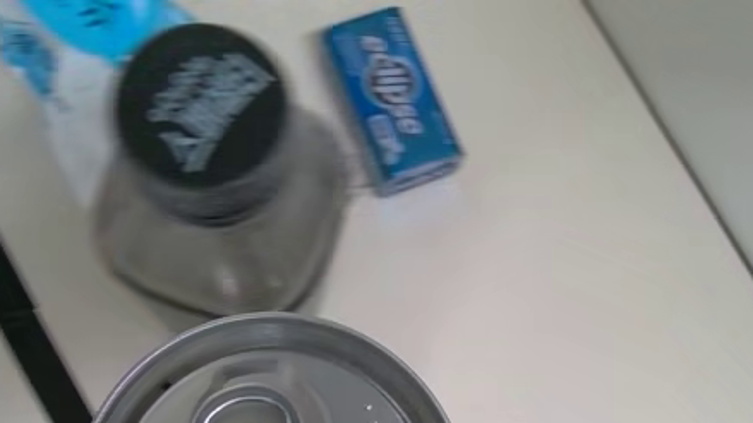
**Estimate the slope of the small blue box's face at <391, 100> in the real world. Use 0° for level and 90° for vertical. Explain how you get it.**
Normal (right, down, forward): [0.12, -0.36, -0.93]
Up: [0.13, -0.37, -0.92]
Result: 1 degree

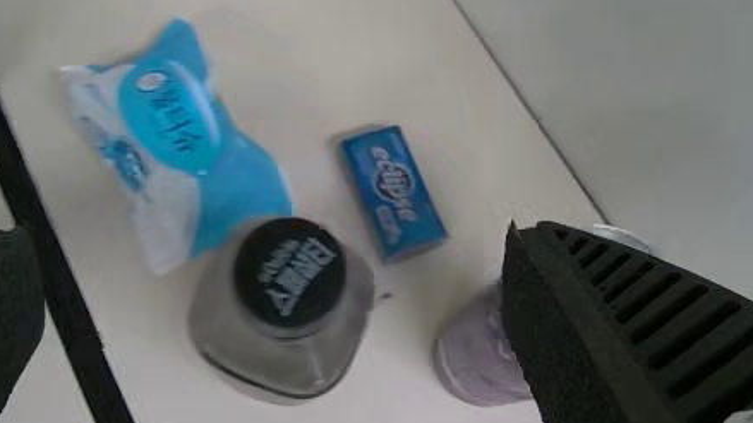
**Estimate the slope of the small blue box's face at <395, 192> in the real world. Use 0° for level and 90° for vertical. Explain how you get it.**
Normal (right, down, forward): [0.16, -0.33, -0.93]
Up: [0.17, -0.34, -0.93]
Result: 1 degree

